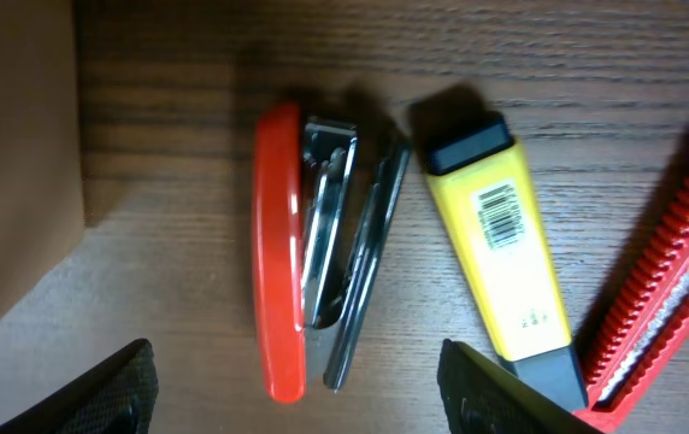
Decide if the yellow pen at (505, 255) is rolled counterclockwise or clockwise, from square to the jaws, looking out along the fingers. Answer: CCW
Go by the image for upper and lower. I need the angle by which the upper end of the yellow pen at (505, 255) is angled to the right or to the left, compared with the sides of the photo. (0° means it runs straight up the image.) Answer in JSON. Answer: {"direction": "left", "degrees": 17}
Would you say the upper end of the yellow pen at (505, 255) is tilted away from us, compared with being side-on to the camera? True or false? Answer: false
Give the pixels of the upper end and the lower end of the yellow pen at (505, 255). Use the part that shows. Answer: (463, 121) and (554, 411)
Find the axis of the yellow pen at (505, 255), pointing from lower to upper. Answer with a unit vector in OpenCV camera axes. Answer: (-0.40, -0.81, -0.42)
